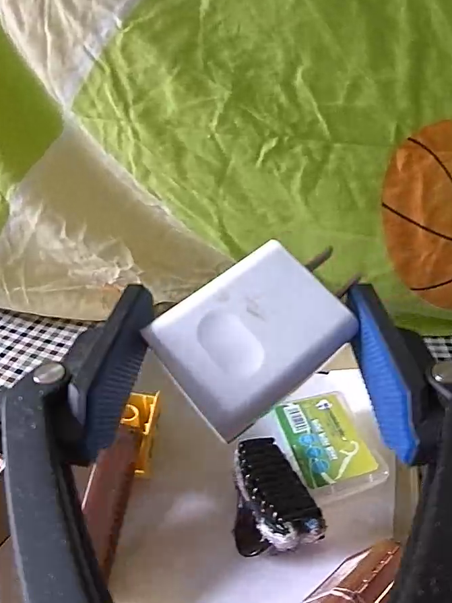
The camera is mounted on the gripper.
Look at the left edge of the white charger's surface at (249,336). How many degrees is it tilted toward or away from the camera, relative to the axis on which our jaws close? 0 degrees.
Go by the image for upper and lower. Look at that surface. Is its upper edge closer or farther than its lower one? Farther.
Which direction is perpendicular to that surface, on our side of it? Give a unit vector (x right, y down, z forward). (-0.03, -0.38, -0.93)
